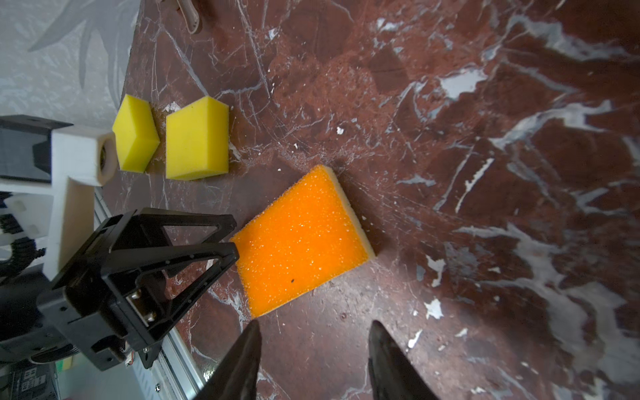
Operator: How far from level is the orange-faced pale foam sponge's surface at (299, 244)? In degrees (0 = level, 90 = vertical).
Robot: 1°
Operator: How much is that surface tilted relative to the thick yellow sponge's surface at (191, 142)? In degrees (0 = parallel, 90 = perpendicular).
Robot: 3°
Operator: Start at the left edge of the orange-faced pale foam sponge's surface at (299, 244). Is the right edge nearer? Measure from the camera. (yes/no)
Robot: Yes
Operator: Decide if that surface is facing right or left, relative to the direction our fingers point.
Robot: Left
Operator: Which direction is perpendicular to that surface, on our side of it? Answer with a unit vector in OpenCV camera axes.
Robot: x=-0.52, y=-0.07, z=-0.85
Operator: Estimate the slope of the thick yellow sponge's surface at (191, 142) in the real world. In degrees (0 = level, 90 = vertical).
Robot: 1°
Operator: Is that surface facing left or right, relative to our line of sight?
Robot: Left
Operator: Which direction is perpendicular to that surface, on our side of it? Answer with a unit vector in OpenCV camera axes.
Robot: x=-0.51, y=-0.03, z=-0.86
